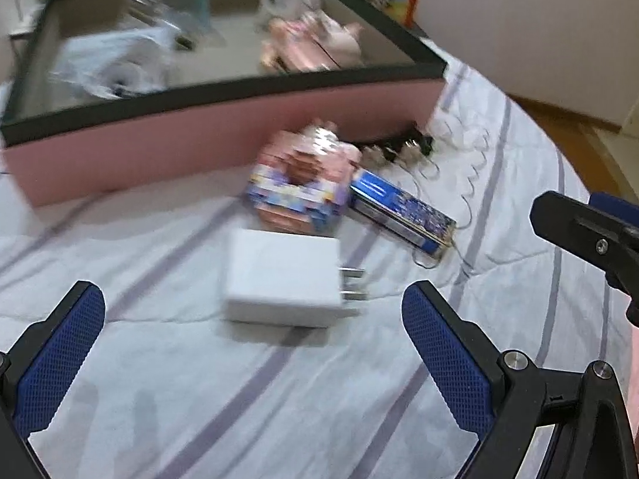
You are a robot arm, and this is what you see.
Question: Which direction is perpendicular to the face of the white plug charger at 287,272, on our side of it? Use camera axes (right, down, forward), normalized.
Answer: x=0.22, y=-0.56, z=-0.80

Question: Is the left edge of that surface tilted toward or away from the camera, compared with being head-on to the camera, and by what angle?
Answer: Toward by 10 degrees

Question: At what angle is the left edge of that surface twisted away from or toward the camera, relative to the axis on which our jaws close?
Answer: Toward by 3 degrees

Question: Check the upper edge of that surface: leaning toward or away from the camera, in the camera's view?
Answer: Away

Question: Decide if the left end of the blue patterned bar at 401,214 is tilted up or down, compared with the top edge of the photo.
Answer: Up

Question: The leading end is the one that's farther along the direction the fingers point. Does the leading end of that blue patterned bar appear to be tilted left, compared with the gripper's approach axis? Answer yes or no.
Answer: Yes

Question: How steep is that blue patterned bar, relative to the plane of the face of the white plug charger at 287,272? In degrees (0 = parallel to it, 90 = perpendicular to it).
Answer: 0 degrees

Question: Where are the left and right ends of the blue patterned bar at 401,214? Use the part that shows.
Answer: 350,183 and 451,244

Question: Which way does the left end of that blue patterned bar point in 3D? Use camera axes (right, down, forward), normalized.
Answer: x=-0.83, y=-0.54, z=0.15

